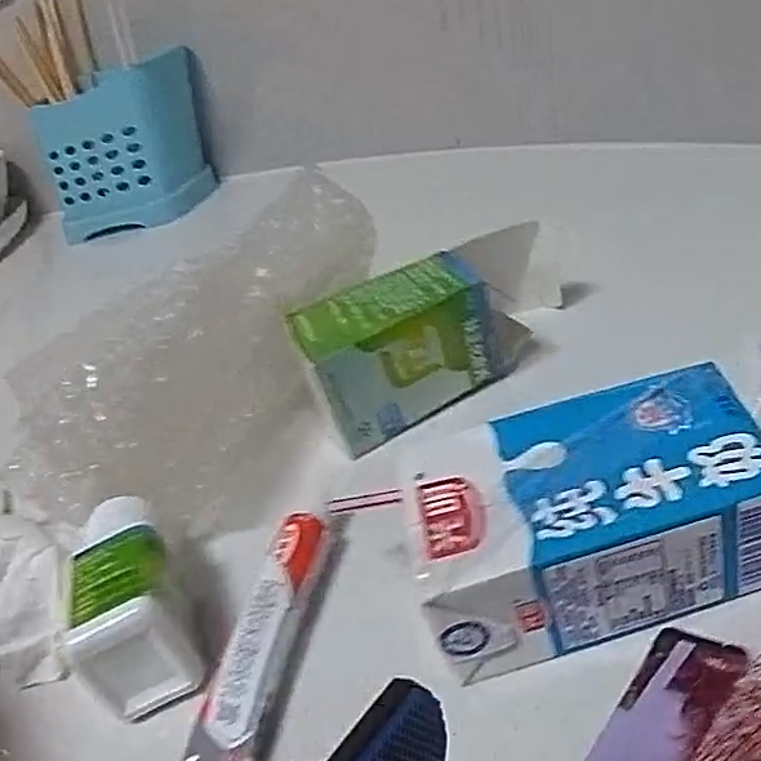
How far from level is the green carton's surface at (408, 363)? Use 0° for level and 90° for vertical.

87 degrees

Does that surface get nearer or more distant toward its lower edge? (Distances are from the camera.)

more distant

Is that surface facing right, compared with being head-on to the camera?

yep

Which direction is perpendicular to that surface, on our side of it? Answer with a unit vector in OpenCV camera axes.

[0.37, 0.48, -0.80]

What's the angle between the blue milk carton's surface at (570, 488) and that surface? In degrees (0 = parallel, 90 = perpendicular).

86 degrees

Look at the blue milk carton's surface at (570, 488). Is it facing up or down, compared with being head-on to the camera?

up

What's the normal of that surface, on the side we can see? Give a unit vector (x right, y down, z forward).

[-0.29, -0.80, -0.52]

